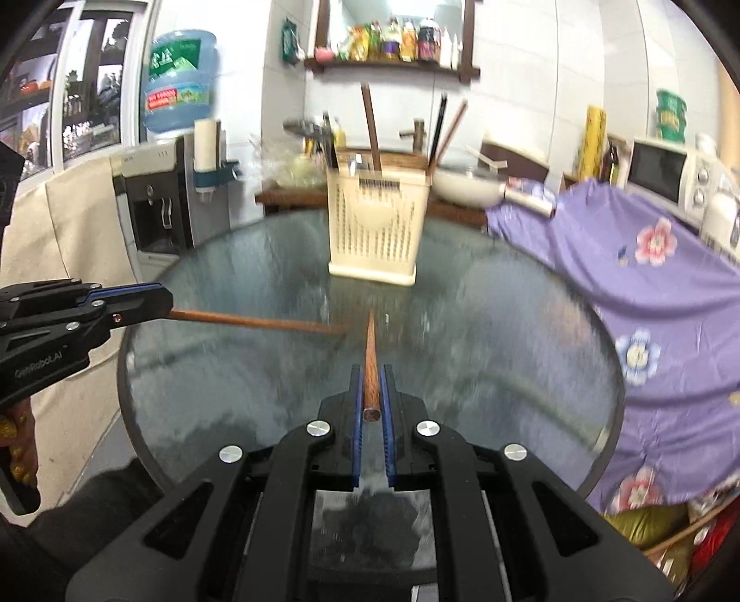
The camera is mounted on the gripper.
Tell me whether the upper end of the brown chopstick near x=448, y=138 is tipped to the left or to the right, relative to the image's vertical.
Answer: To the right
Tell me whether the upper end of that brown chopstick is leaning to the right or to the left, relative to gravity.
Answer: To the right
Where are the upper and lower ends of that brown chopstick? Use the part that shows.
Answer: x=467, y=100 and x=428, y=176
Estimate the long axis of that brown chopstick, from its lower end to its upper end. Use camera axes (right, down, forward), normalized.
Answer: x=0.41, y=-0.78, z=-0.47
